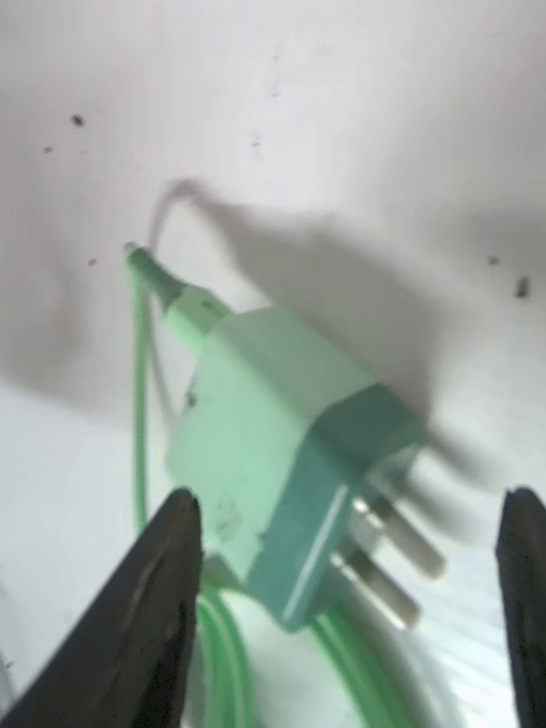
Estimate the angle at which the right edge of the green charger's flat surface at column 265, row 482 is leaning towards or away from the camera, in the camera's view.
47 degrees towards
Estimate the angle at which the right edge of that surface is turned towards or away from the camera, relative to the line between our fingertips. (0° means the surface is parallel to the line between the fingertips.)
38 degrees towards
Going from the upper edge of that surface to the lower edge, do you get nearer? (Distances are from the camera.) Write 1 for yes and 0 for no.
0
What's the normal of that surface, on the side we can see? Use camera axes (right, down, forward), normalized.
[-0.70, 0.16, -0.70]
